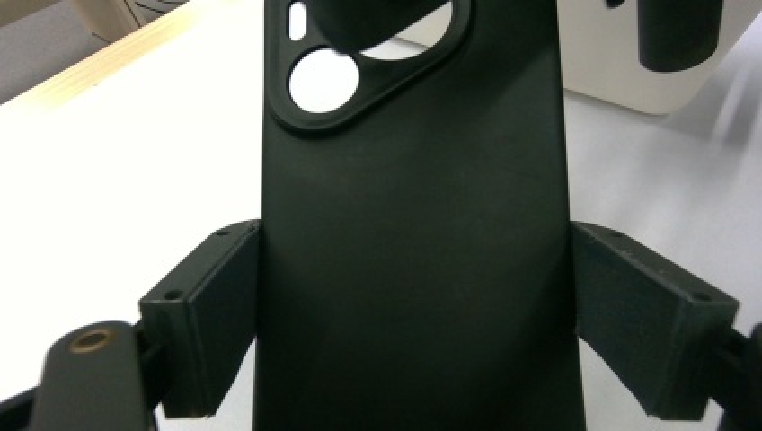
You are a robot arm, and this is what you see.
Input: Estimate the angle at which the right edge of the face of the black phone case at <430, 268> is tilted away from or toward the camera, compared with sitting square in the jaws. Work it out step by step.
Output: Normal (right, down, forward): x=-0.04, y=-0.04, z=-1.00
Line between the fingertips: x=1.00, y=0.00, z=0.00
Result: Toward by 2 degrees
